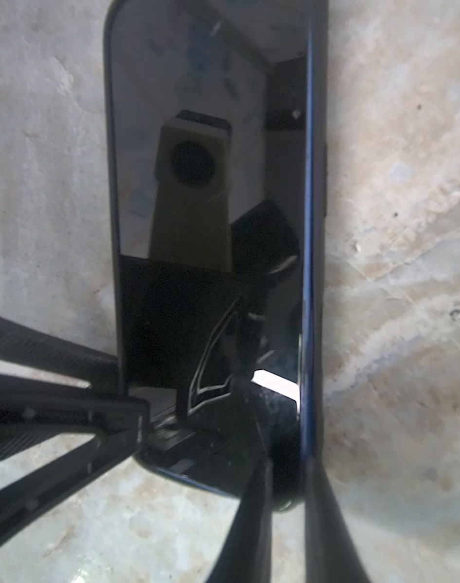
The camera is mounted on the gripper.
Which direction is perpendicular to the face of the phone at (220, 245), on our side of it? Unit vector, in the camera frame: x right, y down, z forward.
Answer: x=-0.44, y=0.10, z=-0.89
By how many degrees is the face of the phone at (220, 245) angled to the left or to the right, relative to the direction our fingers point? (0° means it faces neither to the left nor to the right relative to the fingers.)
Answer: 18° left.
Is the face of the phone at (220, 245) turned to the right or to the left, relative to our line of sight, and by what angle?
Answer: 28° left.
